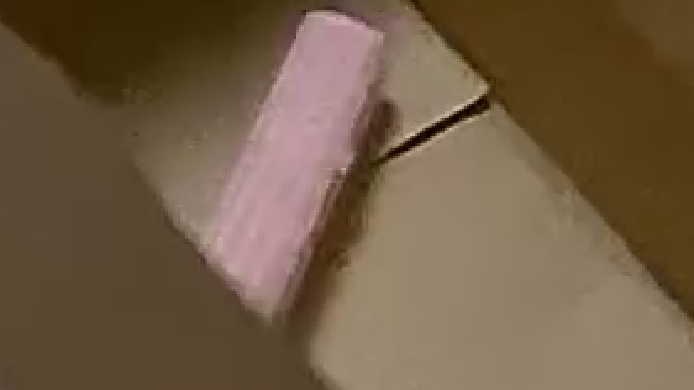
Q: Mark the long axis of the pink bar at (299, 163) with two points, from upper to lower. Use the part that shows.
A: (360, 16) and (238, 309)
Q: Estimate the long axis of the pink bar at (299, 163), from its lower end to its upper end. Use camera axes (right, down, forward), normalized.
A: x=0.31, y=-0.80, z=0.51
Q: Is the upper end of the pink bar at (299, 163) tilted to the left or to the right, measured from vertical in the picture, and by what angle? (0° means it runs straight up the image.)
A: right by 23°
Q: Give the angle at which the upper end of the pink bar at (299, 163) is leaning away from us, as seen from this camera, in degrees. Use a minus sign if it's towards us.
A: 32
